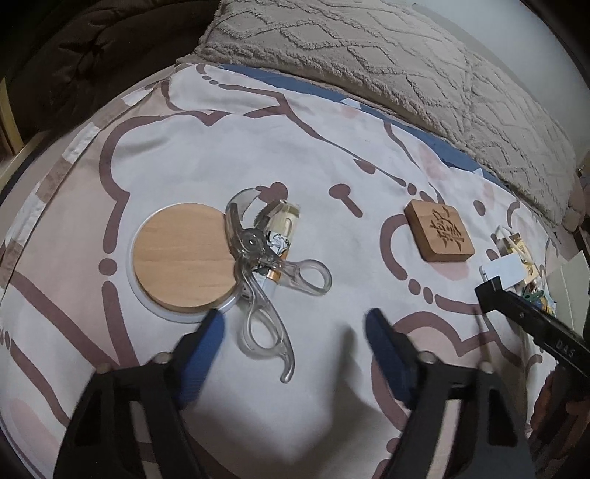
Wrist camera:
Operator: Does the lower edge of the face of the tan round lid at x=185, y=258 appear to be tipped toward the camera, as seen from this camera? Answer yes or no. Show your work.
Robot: Normal (right, down, forward): x=0.28, y=-0.51, z=-0.81
Result: Yes
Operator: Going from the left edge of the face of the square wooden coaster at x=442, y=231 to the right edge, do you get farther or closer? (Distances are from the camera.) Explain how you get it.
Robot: Normal (right, down, forward): x=0.16, y=-0.54, z=-0.83
Result: Farther
